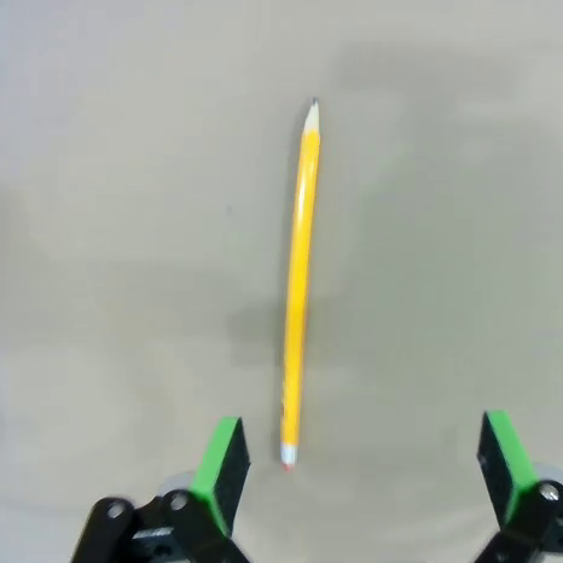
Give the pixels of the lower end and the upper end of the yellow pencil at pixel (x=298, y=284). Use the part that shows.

(x=289, y=469) and (x=315, y=99)

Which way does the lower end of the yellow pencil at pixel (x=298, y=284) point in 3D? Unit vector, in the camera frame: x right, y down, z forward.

x=-0.05, y=0.95, z=0.32

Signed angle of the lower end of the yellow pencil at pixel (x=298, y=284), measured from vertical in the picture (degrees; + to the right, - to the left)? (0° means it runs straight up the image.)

-4

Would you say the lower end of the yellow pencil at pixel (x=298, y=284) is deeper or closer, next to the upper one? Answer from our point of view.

deeper

